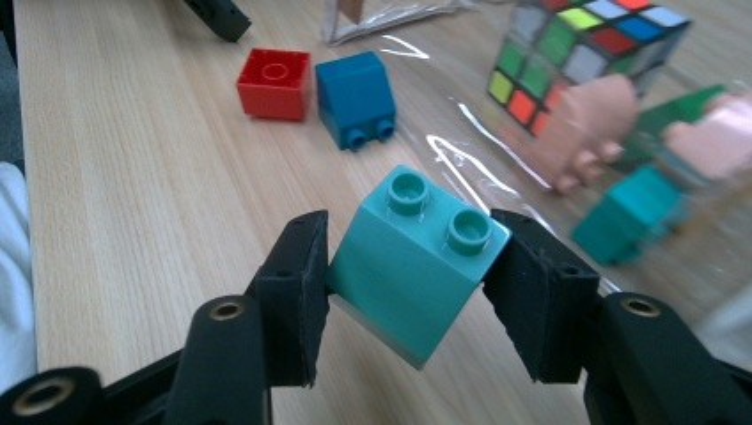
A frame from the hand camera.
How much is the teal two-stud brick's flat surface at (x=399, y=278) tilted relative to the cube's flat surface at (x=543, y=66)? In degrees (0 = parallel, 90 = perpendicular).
43 degrees
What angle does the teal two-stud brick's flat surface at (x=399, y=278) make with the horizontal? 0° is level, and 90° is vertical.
49 degrees
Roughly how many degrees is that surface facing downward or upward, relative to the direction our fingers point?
14 degrees upward
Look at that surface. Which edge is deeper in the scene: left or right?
the left edge
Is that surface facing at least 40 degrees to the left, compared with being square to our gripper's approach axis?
no
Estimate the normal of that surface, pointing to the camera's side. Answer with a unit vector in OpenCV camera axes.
(-0.50, 0.06, -0.87)
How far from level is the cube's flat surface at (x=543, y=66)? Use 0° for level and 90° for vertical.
90 degrees
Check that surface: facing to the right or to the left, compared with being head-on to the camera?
to the left
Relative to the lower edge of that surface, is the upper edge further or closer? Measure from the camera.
closer
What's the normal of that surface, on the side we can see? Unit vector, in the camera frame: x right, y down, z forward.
(-0.86, 0.40, -0.32)
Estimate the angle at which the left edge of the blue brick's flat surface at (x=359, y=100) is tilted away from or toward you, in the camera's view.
16 degrees toward me
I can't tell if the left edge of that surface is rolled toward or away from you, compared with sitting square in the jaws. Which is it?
toward me
